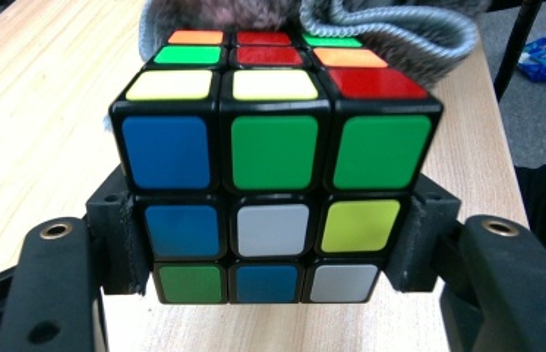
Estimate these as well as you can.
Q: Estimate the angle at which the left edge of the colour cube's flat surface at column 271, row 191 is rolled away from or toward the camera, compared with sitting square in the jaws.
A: away from the camera by 1 degree
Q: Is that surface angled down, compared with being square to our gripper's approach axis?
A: yes
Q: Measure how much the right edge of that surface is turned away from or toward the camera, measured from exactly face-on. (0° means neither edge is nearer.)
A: away from the camera by 5 degrees
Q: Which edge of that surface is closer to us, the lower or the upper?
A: the upper edge
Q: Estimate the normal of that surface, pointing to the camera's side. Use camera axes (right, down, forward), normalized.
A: [0.07, 0.55, -0.83]
